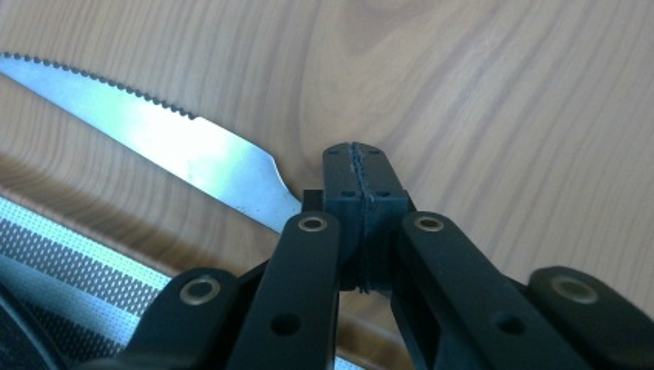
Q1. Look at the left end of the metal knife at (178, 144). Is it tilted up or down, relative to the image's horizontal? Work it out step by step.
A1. Ends: left (2, 51); right (299, 209)
Result: up

